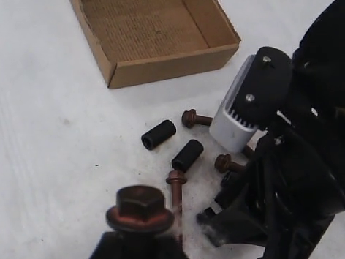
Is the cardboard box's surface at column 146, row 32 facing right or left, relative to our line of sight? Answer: Right
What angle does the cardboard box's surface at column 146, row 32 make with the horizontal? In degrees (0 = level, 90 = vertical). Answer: 0 deg
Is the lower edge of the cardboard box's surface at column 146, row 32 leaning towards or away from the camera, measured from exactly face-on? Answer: Towards
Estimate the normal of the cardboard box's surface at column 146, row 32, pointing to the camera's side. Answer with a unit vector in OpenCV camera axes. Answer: [0.32, -0.53, -0.79]
